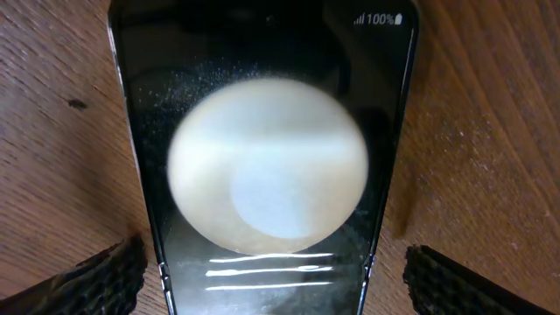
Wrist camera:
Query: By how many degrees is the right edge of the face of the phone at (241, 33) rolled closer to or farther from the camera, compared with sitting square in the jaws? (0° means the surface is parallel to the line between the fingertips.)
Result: 5 degrees farther
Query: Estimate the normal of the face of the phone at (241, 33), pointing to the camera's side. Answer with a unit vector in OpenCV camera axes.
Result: x=0.08, y=0.38, z=-0.92
